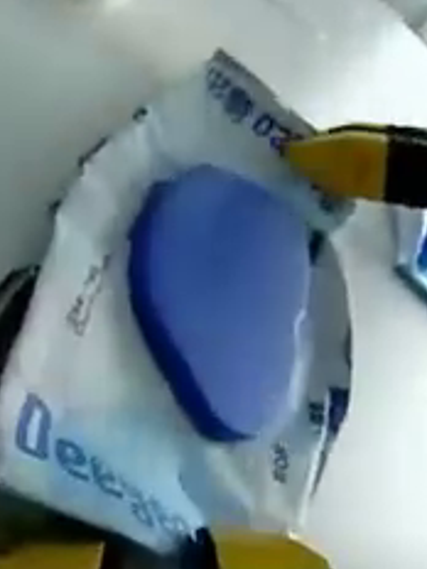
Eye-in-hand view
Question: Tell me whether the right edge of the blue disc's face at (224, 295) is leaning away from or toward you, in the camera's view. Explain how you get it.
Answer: Normal (right, down, forward): [0.65, -0.41, -0.64]
Result: away from me

